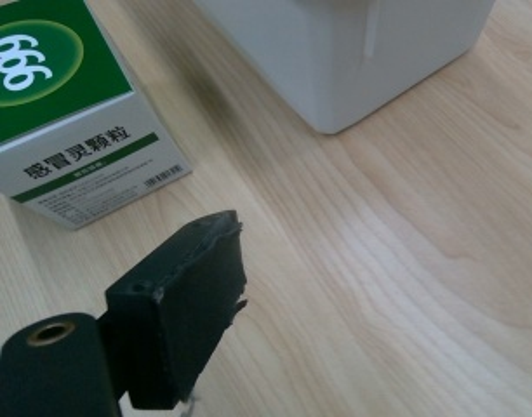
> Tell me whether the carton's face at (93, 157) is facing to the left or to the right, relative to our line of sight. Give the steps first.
Normal (right, down, forward): [0.46, 0.76, -0.46]
Result: right
